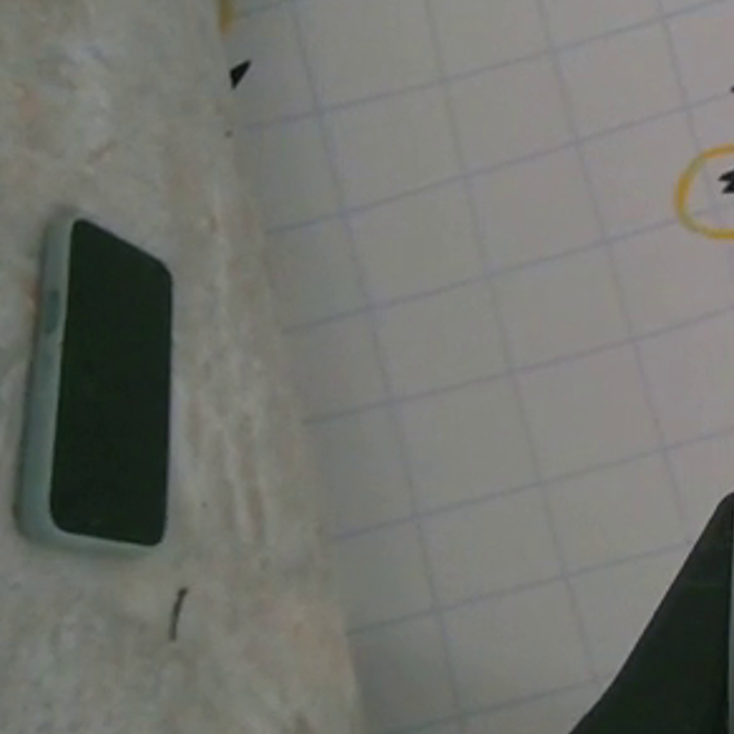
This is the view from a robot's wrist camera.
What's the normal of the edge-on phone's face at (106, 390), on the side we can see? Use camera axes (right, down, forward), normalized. (0.87, -0.25, -0.43)
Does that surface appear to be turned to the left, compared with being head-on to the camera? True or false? False.
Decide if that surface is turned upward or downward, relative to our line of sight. Up.
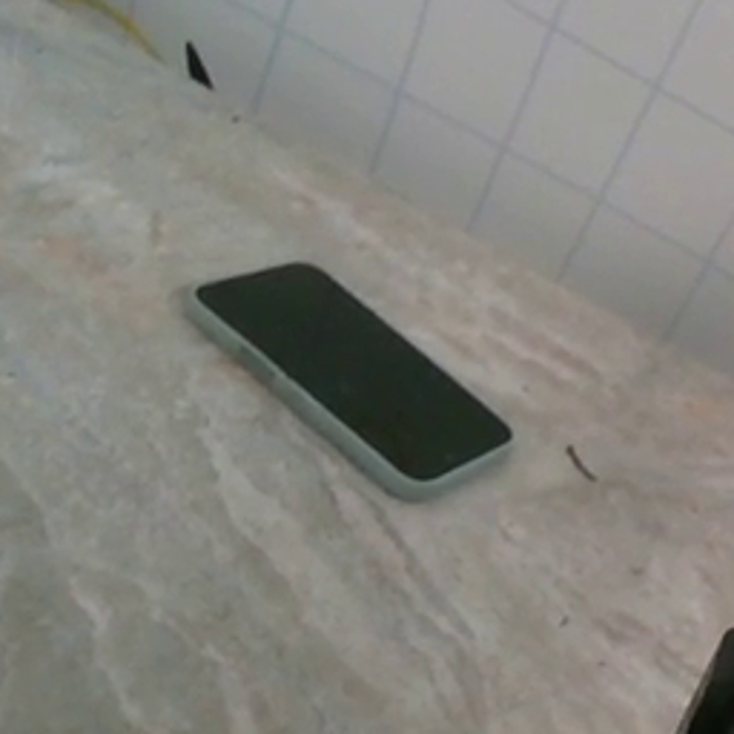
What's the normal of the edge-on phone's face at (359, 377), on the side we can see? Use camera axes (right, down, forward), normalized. (0.24, -0.73, -0.64)
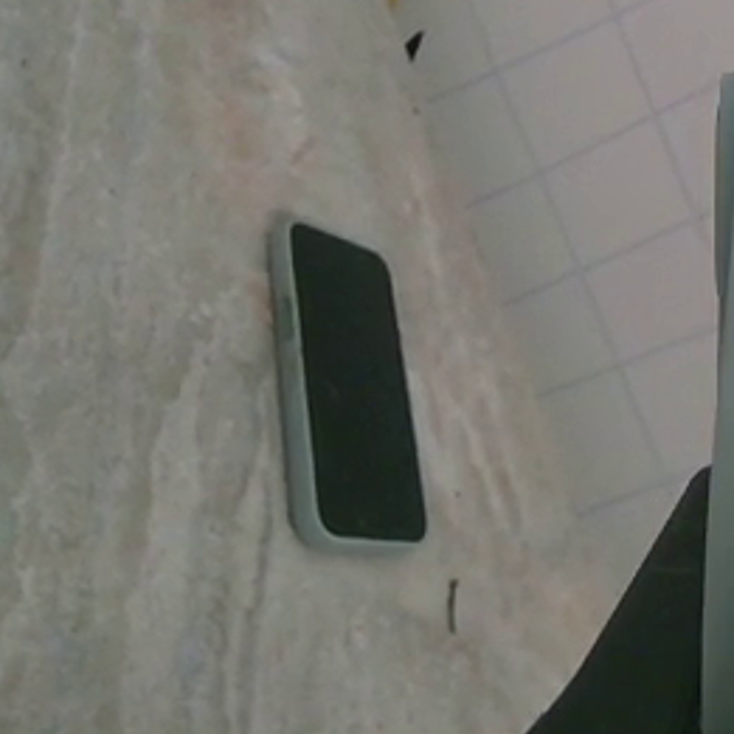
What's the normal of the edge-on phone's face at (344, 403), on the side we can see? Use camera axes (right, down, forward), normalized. (0.74, -0.35, -0.58)
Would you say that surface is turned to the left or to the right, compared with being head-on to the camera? Right.
